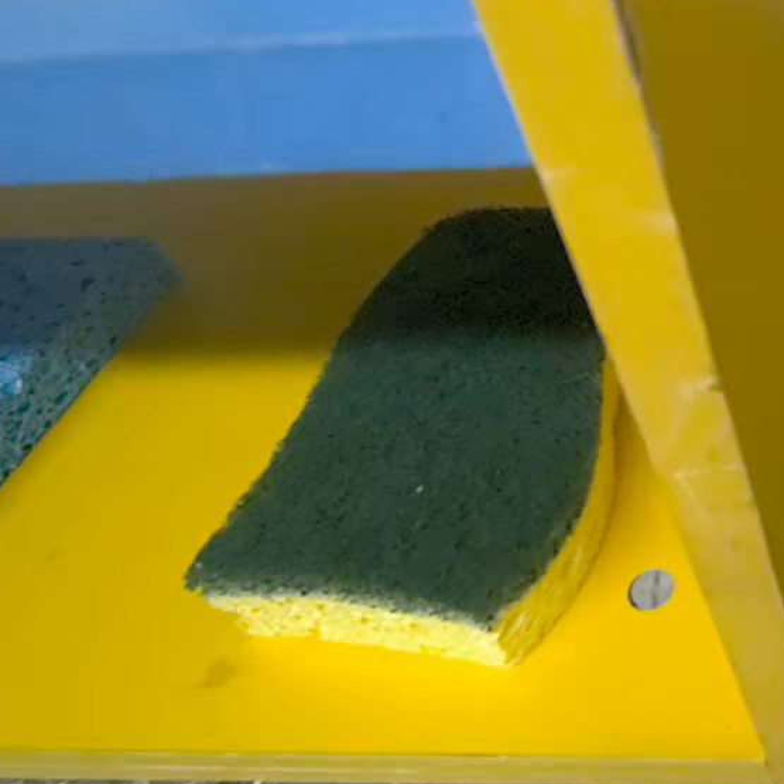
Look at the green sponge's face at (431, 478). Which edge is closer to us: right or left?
Right
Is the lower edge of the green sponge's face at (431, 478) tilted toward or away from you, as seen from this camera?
Toward
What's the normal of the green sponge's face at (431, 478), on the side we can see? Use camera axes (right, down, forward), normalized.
(-0.39, -0.66, -0.64)
